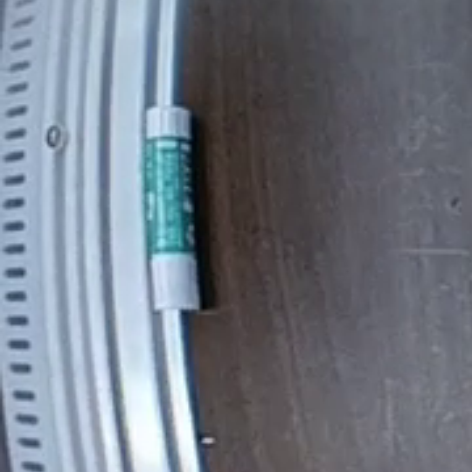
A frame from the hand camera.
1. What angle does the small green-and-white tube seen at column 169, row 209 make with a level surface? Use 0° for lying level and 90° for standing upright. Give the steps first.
Ends: upper column 168, row 108; lower column 177, row 310
Axis, lower to upper (right, down, forward): [-0.05, -0.99, 0.12]
Up: [-0.60, -0.07, -0.80]
Result: 0 deg
